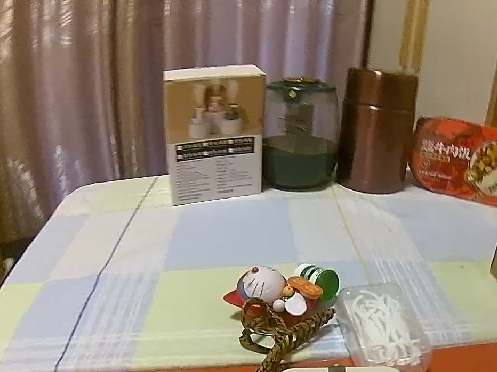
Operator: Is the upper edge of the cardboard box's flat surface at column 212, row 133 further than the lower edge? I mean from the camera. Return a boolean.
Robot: false
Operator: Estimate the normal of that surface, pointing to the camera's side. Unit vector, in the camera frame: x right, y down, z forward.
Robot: x=0.21, y=0.34, z=-0.92
